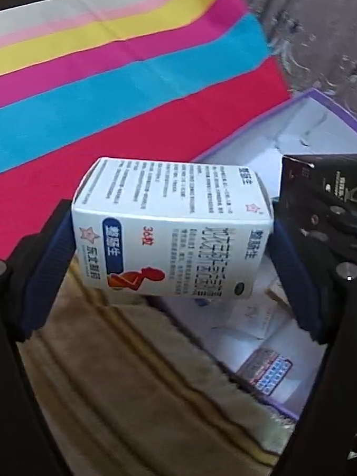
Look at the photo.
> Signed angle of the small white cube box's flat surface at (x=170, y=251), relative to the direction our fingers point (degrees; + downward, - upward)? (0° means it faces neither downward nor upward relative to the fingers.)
4
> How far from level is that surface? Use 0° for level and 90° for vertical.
64 deg.
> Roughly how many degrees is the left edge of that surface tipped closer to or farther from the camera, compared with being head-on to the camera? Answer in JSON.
{"direction": "farther", "degrees": 3}
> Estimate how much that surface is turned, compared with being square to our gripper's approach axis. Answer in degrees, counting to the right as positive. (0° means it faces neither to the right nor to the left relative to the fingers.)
-3
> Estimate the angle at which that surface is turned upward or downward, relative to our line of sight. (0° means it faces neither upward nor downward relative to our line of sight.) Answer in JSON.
{"direction": "down", "degrees": 43}
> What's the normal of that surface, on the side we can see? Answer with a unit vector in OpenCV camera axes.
x=-0.02, y=0.65, z=-0.76
